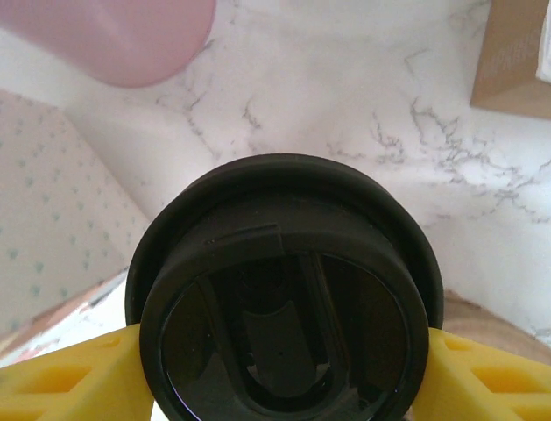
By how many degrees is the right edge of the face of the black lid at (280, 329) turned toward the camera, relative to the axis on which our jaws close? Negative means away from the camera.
0

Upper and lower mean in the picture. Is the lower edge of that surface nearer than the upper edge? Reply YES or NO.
NO

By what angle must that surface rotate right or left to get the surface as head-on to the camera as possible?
0°

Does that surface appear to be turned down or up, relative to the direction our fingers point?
up

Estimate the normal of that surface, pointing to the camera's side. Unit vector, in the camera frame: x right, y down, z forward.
[-0.02, 0.24, -0.97]

